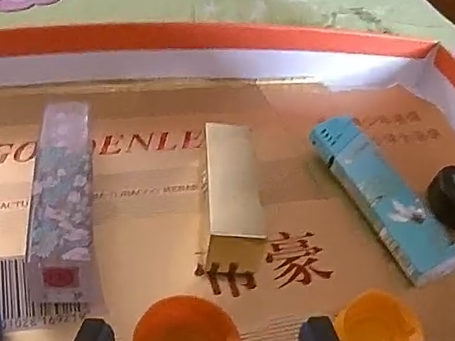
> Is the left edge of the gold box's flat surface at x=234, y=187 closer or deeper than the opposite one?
closer
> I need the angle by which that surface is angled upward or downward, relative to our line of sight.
upward by 48°
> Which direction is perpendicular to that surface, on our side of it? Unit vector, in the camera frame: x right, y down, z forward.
(0.19, -0.75, -0.63)
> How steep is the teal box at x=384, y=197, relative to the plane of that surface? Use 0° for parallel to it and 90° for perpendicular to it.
4°
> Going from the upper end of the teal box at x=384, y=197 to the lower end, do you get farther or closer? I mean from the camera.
closer
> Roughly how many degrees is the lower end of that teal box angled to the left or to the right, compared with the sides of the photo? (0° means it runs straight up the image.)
to the right by 37°
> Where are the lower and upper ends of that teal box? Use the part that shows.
x=443, y=277 and x=323, y=119
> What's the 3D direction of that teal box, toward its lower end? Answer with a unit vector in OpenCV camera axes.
(0.42, 0.69, -0.59)
